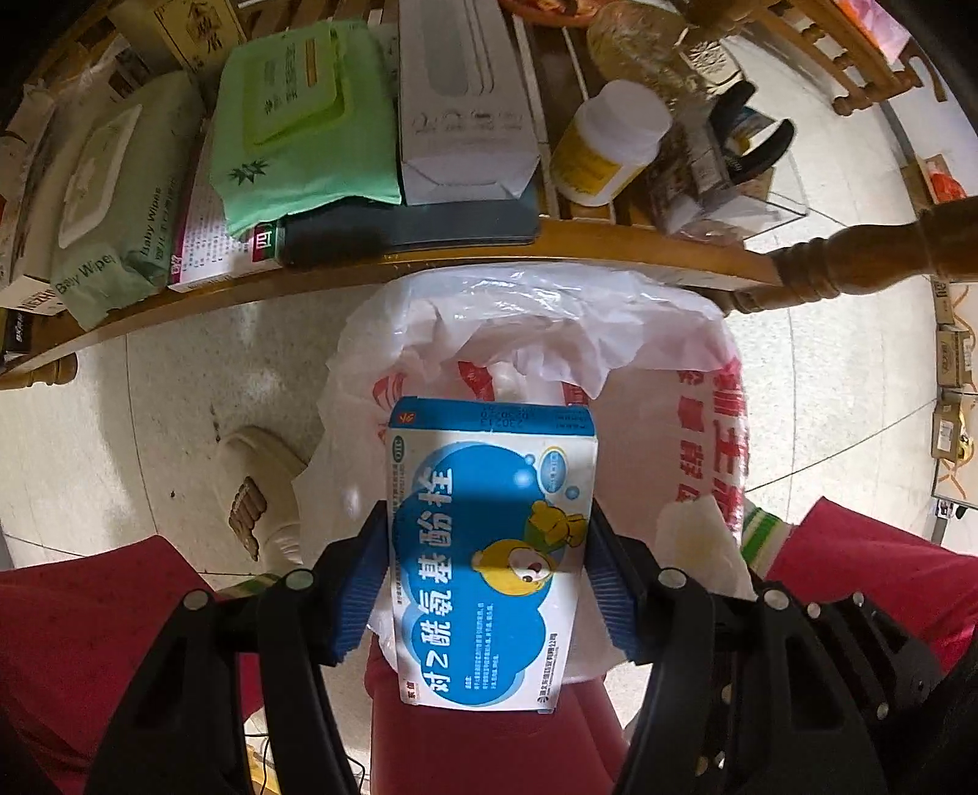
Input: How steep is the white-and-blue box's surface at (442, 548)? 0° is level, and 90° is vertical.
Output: 8°.
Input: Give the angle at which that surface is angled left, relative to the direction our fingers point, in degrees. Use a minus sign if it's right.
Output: 1
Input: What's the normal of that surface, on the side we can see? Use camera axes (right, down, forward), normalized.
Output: x=0.01, y=0.03, z=-1.00
